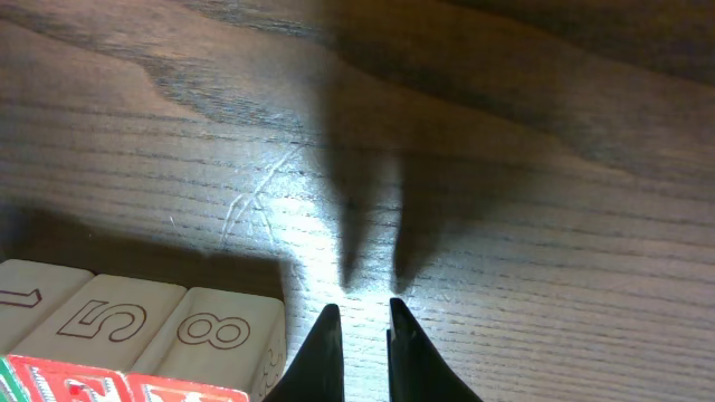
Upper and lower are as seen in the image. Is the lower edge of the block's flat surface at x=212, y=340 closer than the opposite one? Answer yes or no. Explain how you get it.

Normal (right, down, forward): (0.11, -0.85, -0.51)
Result: Yes

